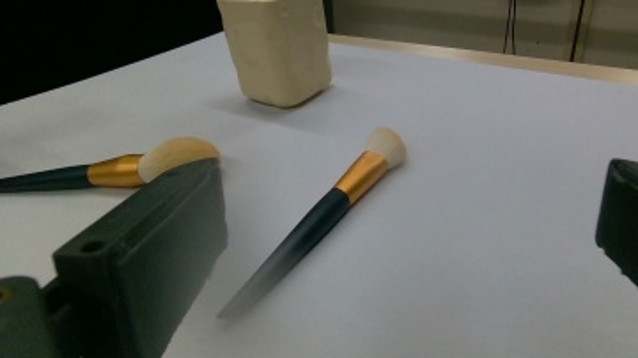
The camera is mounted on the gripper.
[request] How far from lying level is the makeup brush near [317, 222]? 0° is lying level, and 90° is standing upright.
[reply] 4°.
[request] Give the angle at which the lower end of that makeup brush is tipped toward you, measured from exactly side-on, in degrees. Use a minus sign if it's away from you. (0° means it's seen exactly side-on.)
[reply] 30
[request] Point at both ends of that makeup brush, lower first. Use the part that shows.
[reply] [224, 321] and [398, 136]
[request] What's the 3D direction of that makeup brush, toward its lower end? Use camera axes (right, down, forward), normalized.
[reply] [-0.61, 0.59, -0.52]
